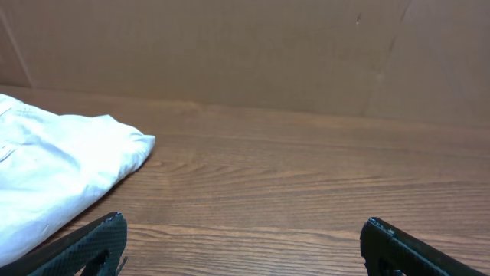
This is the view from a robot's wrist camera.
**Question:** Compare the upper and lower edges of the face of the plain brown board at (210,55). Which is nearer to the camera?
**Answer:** upper

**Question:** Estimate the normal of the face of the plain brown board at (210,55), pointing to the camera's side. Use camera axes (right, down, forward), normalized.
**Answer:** x=0.05, y=0.55, z=-0.84

